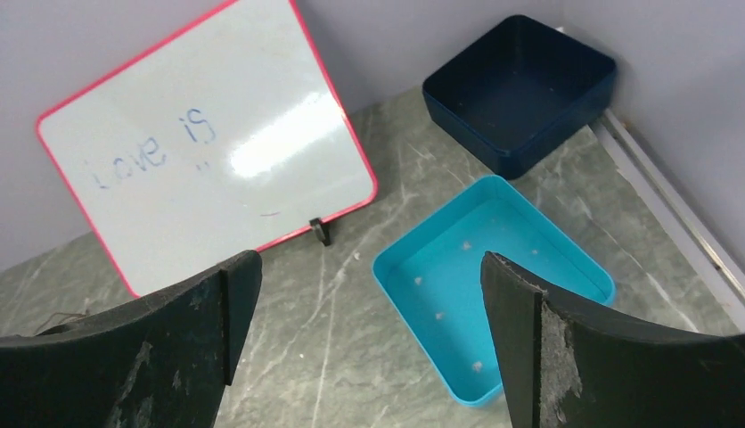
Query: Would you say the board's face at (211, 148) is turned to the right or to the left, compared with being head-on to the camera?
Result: Left.
